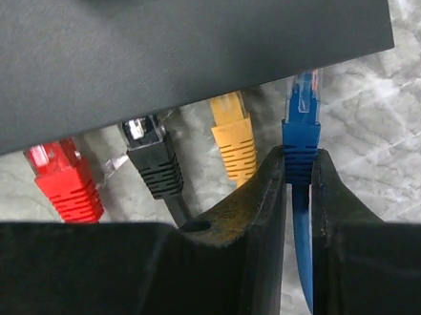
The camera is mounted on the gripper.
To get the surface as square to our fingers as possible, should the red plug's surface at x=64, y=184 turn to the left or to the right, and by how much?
turn it left by 19 degrees
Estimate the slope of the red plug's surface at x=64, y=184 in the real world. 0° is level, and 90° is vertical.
4 degrees
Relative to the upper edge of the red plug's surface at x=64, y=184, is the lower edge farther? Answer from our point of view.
yes
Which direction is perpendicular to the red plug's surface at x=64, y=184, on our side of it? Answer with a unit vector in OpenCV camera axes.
[0.03, 0.44, -0.90]
